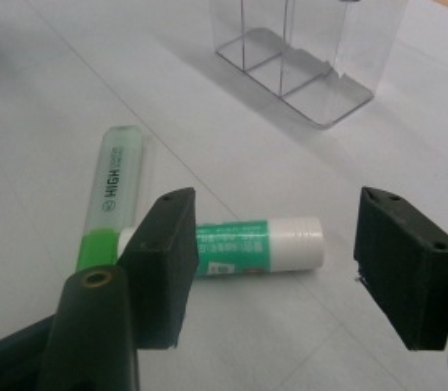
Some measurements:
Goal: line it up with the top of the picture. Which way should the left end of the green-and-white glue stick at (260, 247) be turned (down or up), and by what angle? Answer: Turn it up by 2°.
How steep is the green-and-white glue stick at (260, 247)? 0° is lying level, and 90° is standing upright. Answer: 2°.
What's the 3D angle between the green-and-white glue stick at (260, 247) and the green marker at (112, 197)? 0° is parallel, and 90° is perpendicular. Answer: 90°.
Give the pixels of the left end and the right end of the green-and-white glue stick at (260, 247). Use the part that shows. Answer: (197, 249) and (324, 245)
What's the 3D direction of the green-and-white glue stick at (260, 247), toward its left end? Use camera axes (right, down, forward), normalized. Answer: [-1.00, 0.03, 0.03]
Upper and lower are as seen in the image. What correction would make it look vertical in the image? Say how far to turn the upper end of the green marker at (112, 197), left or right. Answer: Turn it left by 13°.
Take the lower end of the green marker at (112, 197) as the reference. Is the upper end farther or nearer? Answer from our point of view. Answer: Farther.
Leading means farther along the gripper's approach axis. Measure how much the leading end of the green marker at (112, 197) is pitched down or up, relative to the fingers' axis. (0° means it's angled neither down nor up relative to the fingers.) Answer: Up by 35°.
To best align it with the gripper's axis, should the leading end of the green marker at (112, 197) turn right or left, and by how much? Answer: Turn it right by 2°.
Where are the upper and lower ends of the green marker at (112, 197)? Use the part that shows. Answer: (129, 126) and (95, 272)
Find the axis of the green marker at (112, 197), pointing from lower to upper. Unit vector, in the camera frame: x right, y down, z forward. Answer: [0.00, -0.80, 0.60]
